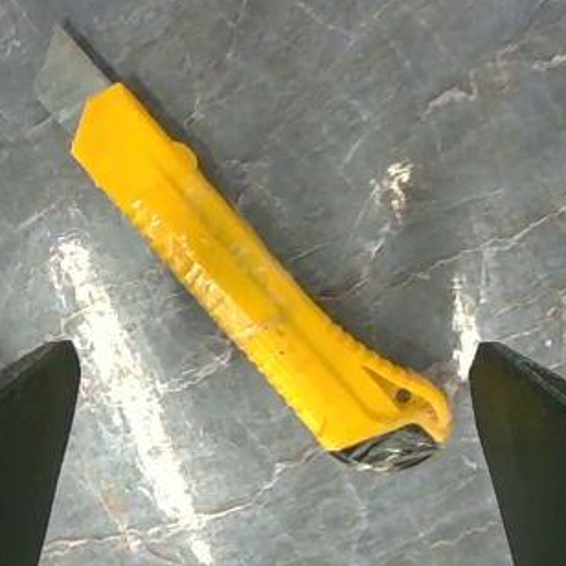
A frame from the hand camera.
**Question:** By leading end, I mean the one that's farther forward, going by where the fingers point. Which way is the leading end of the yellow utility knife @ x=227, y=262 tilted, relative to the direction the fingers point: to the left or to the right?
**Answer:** left

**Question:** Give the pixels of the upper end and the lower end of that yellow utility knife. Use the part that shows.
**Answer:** x=38, y=43 and x=410, y=474

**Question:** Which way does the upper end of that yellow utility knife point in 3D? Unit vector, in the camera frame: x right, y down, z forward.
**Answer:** [-0.65, -0.76, -0.05]

